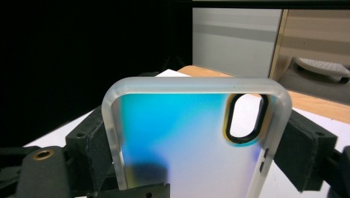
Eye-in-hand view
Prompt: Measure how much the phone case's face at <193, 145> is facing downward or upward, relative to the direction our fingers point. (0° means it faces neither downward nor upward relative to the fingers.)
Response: downward by 7 degrees

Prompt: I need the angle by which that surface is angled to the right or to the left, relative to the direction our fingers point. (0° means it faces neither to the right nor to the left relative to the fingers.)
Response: to the right by 3 degrees

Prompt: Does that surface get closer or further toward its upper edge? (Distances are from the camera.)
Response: closer

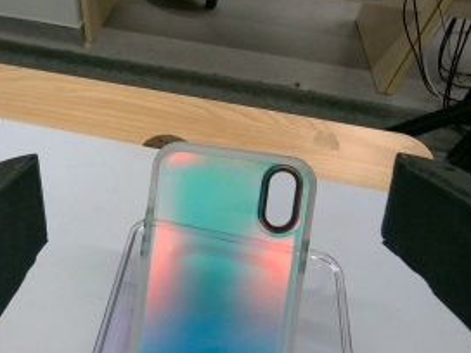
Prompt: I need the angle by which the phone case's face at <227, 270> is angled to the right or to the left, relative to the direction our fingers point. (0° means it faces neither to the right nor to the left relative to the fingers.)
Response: to the left by 1 degree

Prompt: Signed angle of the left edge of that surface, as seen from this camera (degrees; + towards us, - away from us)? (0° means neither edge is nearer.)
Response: 7

